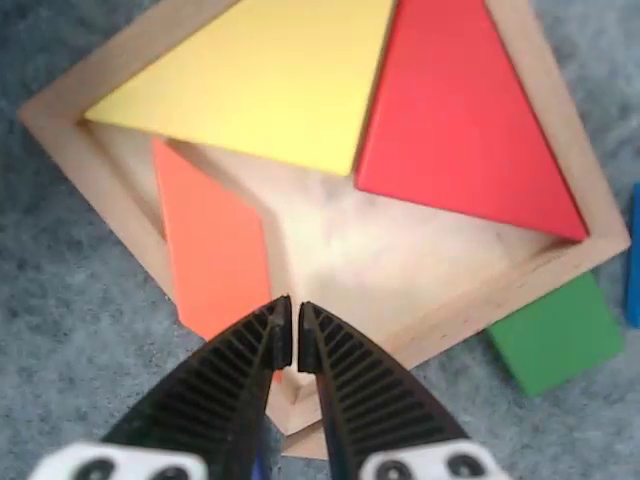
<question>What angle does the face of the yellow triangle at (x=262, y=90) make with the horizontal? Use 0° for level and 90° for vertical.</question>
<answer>4°</answer>
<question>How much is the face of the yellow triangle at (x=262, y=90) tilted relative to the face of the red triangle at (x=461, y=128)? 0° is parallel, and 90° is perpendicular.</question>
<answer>2°</answer>
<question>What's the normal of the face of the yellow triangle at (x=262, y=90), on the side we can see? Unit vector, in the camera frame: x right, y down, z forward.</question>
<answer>(0.03, 0.30, -0.95)</answer>
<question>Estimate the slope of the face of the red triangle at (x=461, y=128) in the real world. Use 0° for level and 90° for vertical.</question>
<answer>5°</answer>
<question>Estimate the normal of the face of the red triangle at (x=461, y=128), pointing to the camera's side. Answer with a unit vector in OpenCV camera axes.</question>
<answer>(0.06, 0.31, -0.95)</answer>
